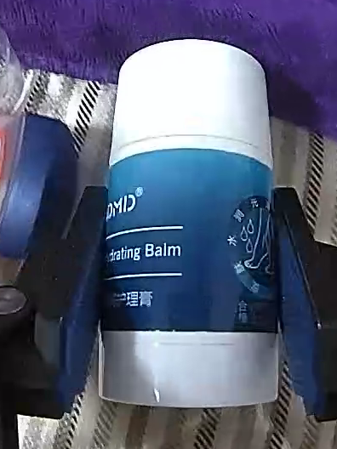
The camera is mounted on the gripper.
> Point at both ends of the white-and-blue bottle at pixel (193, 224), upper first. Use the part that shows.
(200, 40) and (186, 407)
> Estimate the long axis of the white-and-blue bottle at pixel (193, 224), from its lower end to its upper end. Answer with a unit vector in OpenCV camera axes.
(0.05, -0.98, 0.20)
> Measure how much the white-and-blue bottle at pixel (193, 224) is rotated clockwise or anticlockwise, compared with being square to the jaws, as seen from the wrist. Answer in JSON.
{"direction": "clockwise", "degrees": 3}
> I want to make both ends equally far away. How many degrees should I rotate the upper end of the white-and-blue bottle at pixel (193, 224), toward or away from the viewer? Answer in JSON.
{"turn": "toward", "degrees": 13}
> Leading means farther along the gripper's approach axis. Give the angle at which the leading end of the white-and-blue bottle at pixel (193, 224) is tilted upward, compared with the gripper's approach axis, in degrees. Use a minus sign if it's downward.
46
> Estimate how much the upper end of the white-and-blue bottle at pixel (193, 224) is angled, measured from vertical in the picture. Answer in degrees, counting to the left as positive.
-2
